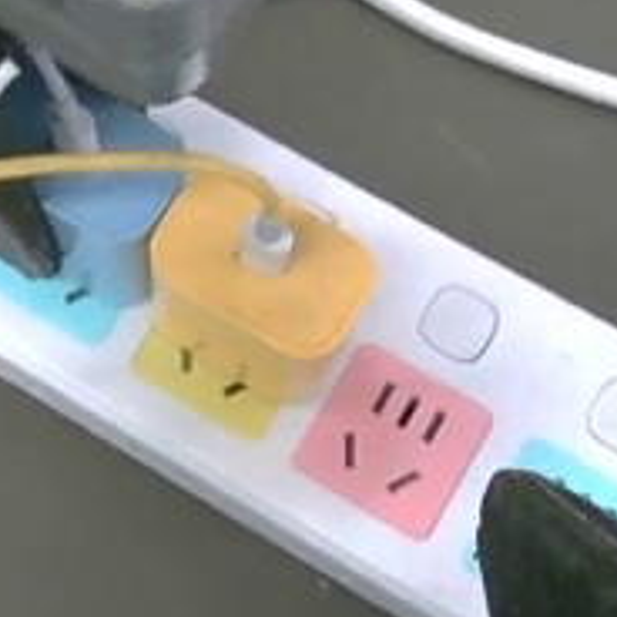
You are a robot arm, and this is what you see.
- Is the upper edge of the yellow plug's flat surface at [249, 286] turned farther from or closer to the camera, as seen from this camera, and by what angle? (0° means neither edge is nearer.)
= farther by 17 deg
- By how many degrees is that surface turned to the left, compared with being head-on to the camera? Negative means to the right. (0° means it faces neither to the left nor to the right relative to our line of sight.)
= -3
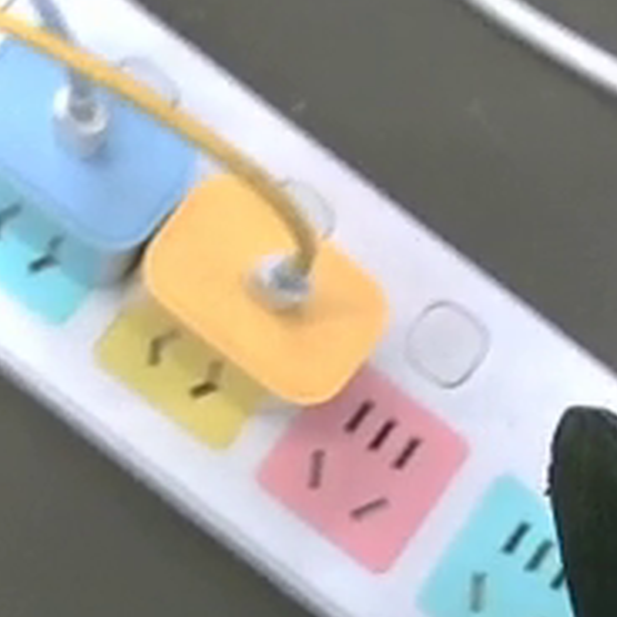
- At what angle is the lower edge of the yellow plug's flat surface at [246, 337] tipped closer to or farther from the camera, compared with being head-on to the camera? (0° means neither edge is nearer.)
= closer by 7 deg
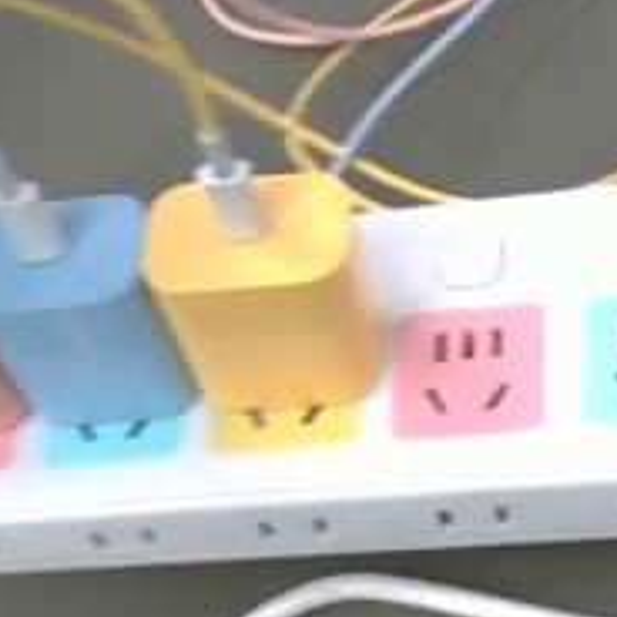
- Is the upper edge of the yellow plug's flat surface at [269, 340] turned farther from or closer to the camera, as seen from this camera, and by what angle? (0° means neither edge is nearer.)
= closer by 51 deg
